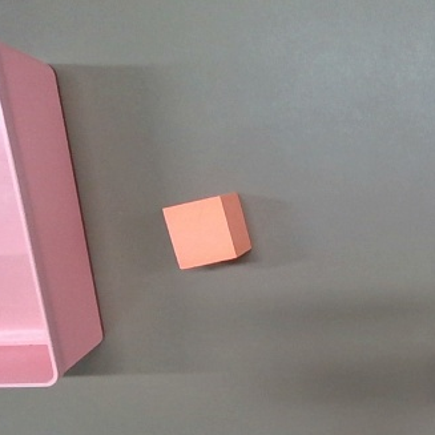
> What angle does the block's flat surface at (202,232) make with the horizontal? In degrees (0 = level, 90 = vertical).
2°
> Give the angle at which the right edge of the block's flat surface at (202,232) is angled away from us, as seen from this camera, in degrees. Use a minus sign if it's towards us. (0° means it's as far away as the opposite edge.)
-17
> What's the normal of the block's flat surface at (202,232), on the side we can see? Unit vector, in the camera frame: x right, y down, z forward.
(-0.27, 0.09, -0.96)
